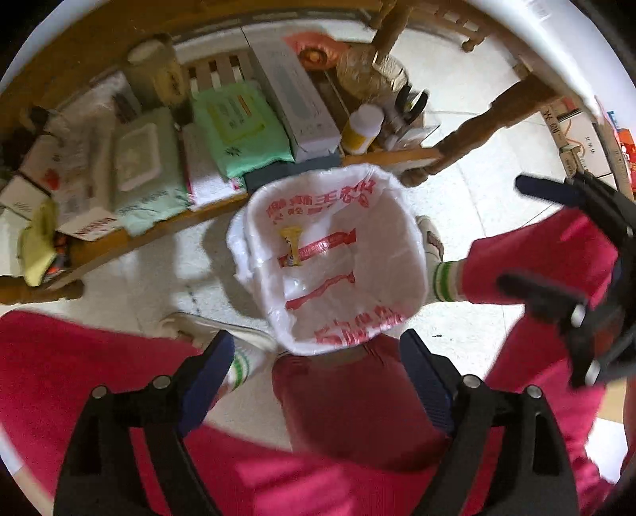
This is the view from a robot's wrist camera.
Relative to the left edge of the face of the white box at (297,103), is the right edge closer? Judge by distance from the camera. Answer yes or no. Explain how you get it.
Normal (right, down, forward): (0.21, -0.09, -0.97)
Result: no
